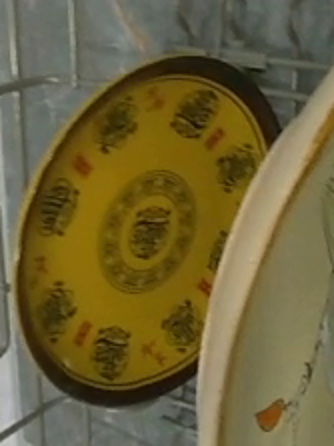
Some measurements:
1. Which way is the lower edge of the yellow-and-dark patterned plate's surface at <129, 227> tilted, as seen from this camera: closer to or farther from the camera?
Farther from the camera.
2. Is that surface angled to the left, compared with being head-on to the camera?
No.
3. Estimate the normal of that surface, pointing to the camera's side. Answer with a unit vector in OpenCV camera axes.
x=0.67, y=0.28, z=-0.68
